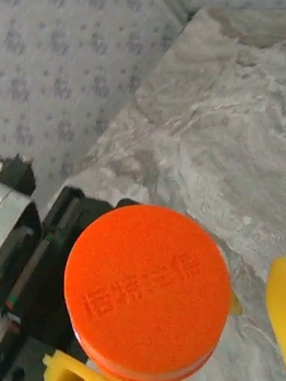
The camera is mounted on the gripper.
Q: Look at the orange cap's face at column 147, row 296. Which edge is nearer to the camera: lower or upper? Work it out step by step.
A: Normal (right, down, forward): (-0.02, -0.54, -0.84)
Result: lower
